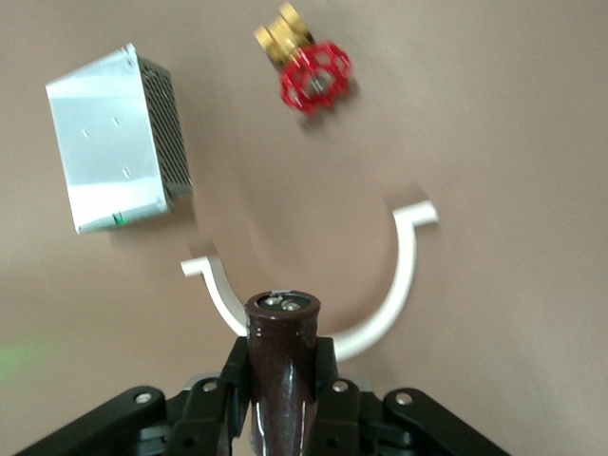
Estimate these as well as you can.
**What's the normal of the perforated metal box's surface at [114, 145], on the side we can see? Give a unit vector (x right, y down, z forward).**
(-0.32, 0.05, -0.95)

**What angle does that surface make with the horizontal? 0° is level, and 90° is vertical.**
0°

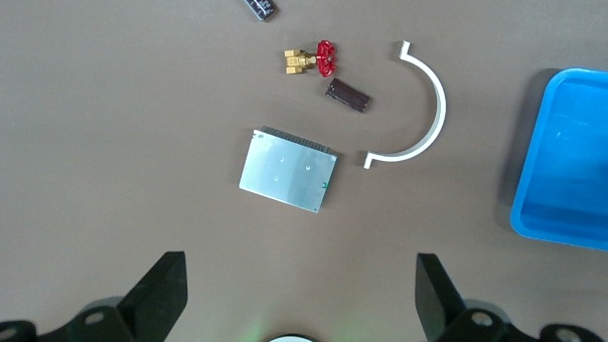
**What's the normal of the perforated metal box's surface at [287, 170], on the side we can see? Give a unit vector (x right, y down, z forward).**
(-0.12, 0.33, -0.94)

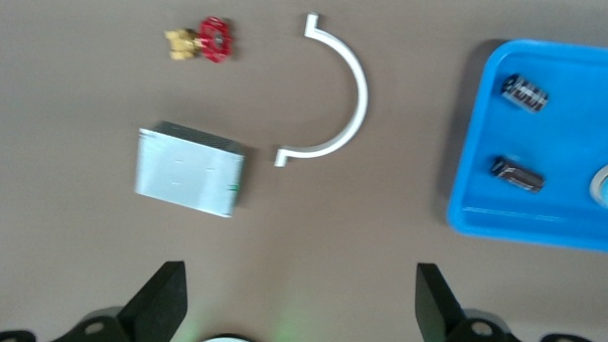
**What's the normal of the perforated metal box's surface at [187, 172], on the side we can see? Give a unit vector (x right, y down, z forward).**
(-0.11, 0.44, -0.89)

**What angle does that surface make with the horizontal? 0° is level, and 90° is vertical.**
0°

